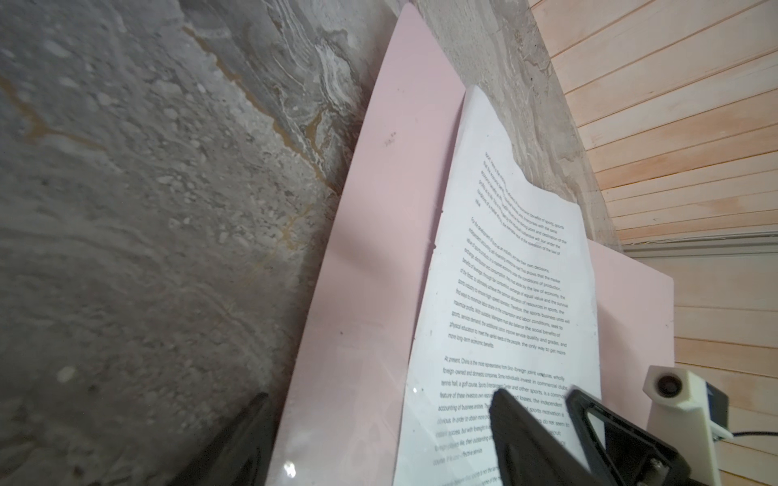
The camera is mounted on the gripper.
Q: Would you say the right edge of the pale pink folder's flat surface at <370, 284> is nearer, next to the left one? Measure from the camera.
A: no
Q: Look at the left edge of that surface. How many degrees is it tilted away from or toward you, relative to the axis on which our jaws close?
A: 37° toward
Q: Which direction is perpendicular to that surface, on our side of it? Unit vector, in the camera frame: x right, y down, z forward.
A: [0.63, -0.08, -0.77]
